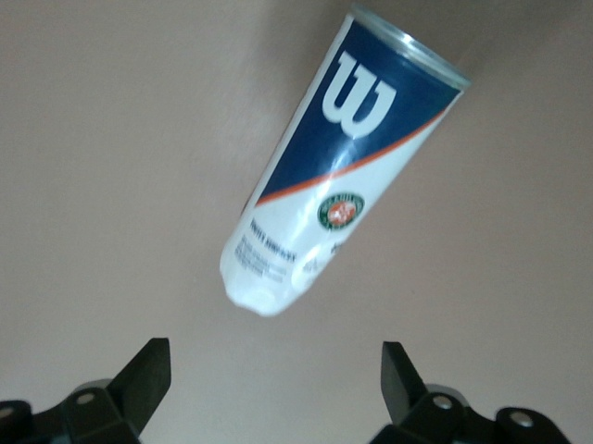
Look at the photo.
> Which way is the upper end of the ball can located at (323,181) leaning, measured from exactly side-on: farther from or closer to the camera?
closer to the camera
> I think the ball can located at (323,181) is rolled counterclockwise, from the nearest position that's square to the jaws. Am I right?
no
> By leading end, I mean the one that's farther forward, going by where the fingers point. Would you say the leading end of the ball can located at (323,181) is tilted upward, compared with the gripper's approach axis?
no
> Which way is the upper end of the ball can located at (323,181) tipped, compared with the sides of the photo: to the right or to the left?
to the right
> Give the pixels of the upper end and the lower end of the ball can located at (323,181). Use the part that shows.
(417,40) and (239,306)
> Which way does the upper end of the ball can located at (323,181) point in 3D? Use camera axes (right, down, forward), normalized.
[0.47, -0.70, -0.54]
